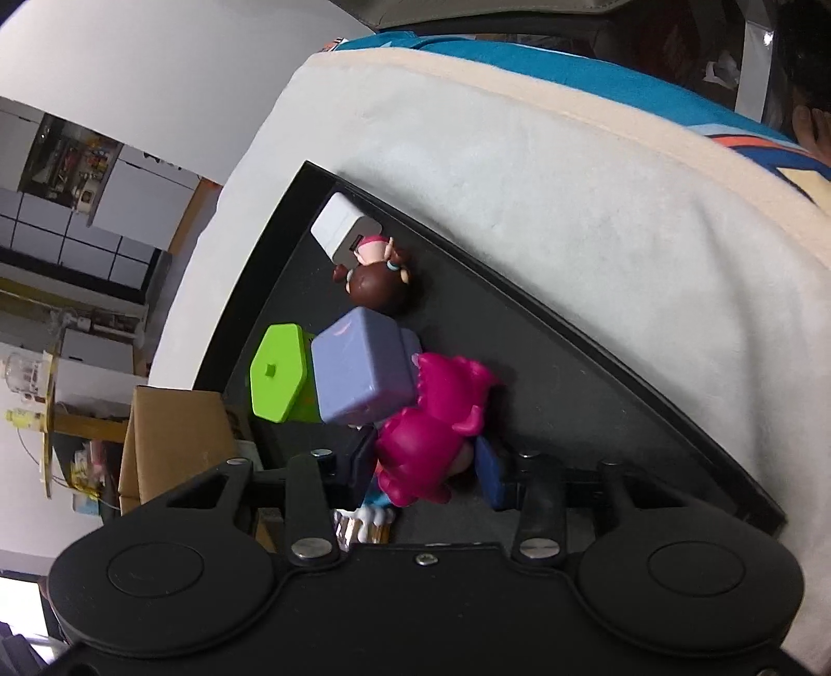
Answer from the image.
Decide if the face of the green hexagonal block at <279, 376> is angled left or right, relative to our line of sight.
left
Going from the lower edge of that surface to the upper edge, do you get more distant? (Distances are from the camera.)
yes
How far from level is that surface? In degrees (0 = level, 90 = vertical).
7°
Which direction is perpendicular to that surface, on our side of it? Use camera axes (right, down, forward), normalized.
[-0.56, -0.27, -0.78]
